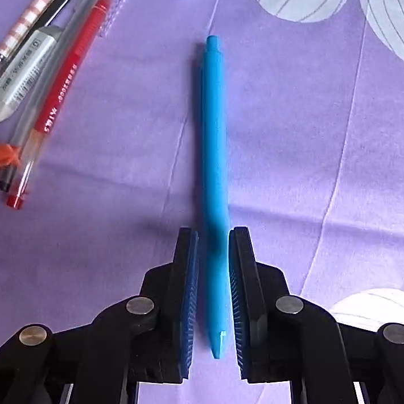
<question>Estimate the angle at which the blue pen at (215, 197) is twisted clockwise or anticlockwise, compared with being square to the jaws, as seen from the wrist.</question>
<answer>2° anticlockwise</answer>
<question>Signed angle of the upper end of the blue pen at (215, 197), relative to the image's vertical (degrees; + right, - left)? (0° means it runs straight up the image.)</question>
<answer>-2</answer>
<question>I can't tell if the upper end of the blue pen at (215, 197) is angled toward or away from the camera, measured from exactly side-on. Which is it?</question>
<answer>away</answer>
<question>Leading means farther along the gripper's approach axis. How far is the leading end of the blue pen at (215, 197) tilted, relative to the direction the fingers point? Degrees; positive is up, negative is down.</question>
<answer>56</answer>
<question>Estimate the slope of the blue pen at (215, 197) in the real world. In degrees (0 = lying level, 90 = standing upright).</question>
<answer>1°</answer>
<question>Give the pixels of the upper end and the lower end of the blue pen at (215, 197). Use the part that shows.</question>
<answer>(210, 36) and (219, 358)</answer>
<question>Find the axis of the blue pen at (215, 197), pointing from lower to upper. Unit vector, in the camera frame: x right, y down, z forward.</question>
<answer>x=-0.02, y=-0.98, z=0.18</answer>
